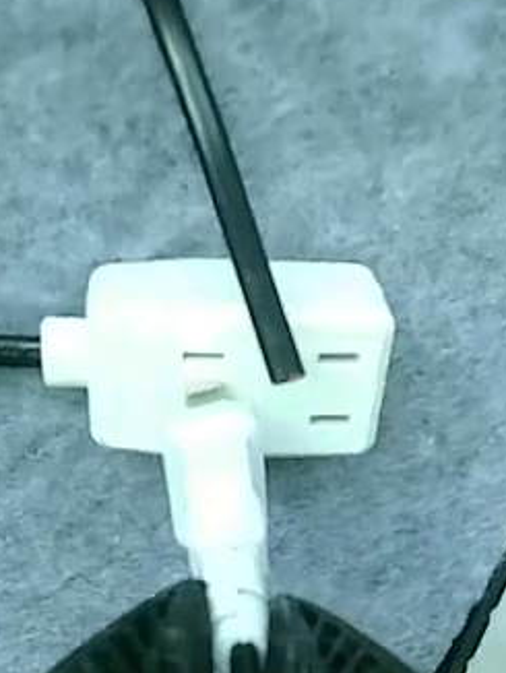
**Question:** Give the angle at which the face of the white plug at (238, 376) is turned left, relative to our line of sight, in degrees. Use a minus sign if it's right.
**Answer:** -2

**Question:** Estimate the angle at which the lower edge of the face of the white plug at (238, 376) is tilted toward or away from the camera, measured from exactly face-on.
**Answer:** 29° away

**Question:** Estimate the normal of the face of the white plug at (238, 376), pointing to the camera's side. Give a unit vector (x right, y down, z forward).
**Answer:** [0.05, 0.45, -0.89]

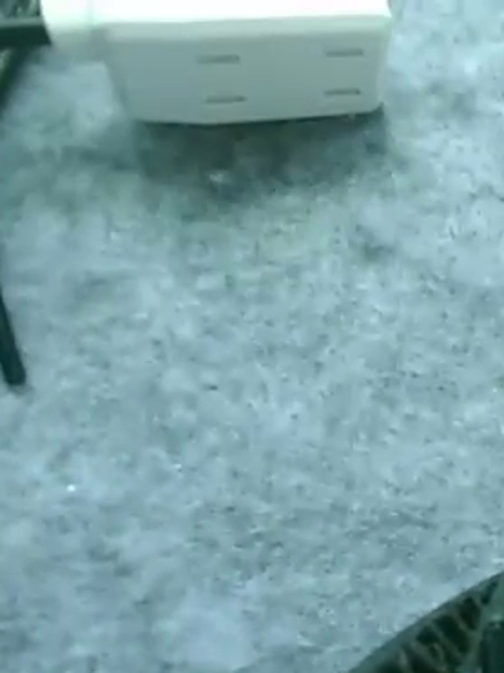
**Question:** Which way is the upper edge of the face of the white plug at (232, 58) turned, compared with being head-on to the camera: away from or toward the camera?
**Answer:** Toward

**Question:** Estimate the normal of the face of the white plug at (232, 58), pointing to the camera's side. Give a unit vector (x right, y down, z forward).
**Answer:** [0.02, 0.79, -0.61]

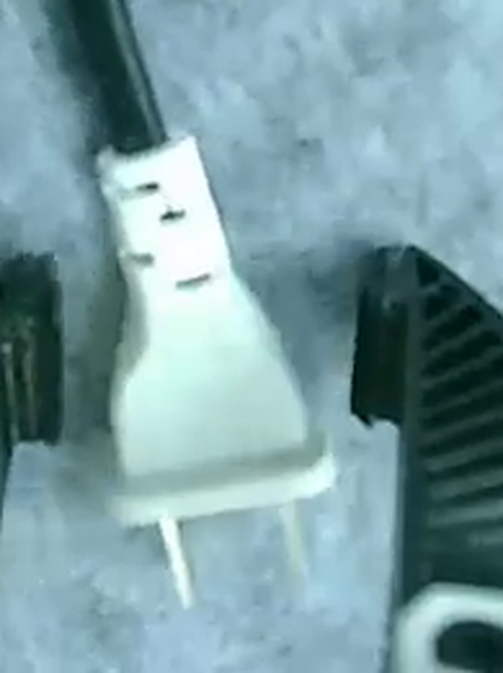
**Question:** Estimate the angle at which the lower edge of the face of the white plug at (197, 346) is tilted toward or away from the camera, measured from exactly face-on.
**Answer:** 36° away

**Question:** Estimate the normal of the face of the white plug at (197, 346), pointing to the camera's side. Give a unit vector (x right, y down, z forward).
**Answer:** [0.14, 0.57, -0.81]

